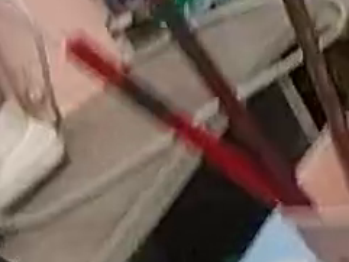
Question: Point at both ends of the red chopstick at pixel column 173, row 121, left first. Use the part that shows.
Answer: column 67, row 38 and column 283, row 200

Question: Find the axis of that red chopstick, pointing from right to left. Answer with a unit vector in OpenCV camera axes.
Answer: [-0.76, -0.54, -0.36]

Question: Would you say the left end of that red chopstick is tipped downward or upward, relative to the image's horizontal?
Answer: upward

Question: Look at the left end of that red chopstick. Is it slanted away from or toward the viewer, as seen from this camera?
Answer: toward the viewer

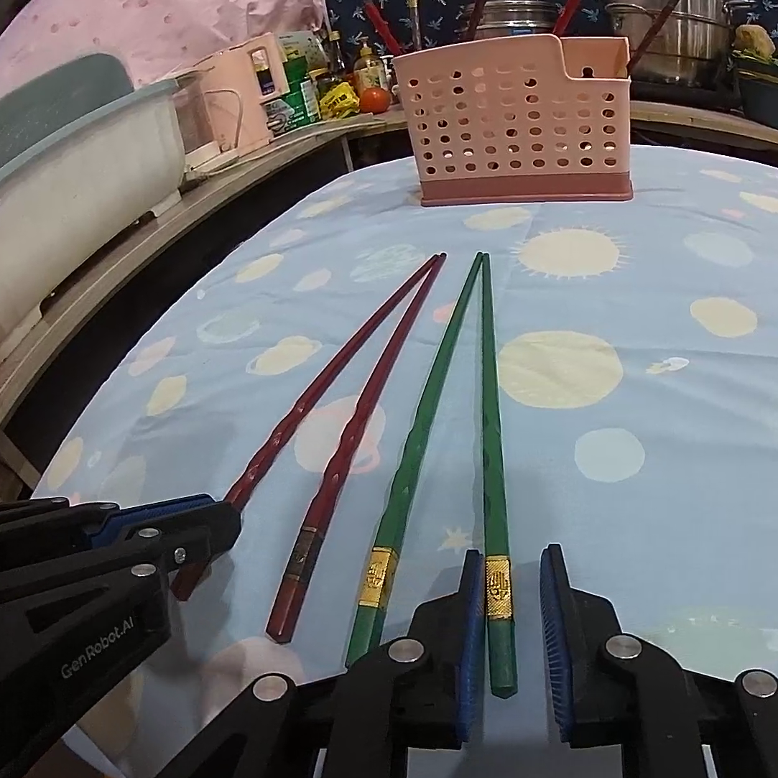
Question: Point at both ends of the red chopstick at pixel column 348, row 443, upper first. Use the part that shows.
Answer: column 444, row 253 and column 276, row 642

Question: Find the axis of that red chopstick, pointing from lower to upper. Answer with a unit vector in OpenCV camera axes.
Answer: [0.30, -0.68, 0.67]

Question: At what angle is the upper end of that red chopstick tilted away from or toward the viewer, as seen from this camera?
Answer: 44 degrees away from the viewer

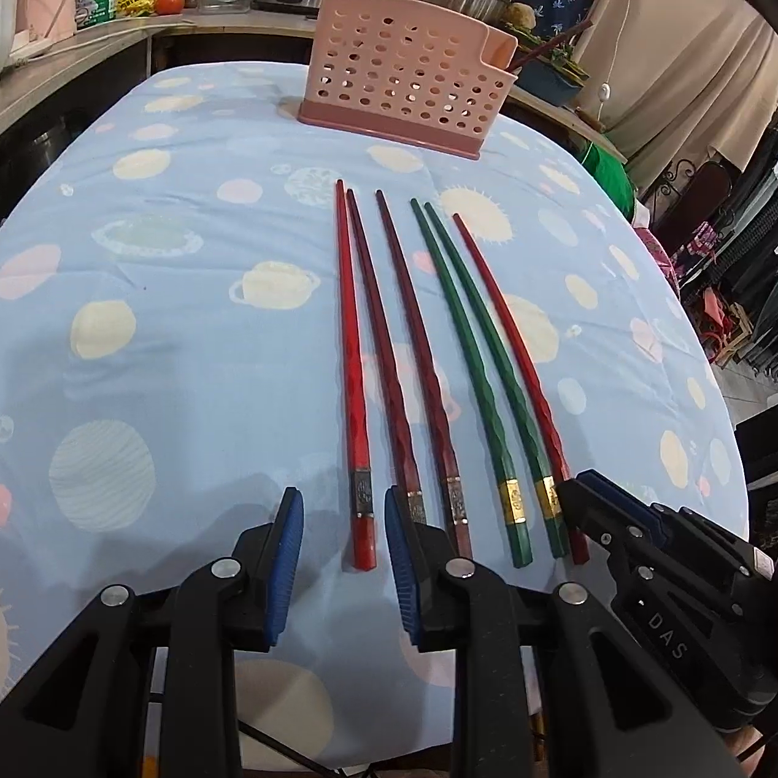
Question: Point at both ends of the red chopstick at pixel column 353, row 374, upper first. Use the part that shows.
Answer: column 339, row 180 and column 364, row 570

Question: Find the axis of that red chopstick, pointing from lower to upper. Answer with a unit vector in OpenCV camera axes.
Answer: [-0.10, -0.89, 0.45]

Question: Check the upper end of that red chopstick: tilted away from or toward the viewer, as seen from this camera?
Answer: away from the viewer

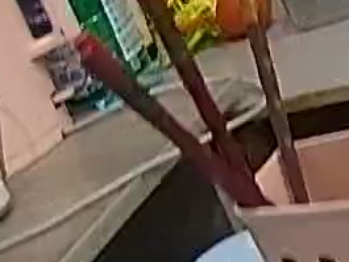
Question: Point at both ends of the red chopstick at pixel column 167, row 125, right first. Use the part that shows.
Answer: column 262, row 210 and column 75, row 40

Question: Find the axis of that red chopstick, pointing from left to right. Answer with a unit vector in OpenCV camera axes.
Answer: [0.69, 0.61, 0.40]

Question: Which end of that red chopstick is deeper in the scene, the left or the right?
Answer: the right end

